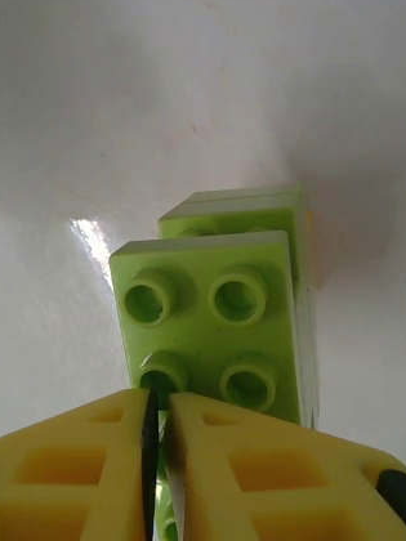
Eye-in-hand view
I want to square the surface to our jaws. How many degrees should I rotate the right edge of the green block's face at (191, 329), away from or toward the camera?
Turn it 11 degrees away from the camera

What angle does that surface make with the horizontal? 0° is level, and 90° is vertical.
7 degrees

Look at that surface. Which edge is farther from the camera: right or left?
The left edge

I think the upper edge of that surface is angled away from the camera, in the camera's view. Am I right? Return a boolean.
False

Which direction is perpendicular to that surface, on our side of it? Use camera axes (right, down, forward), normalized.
x=-0.13, y=0.26, z=-0.96

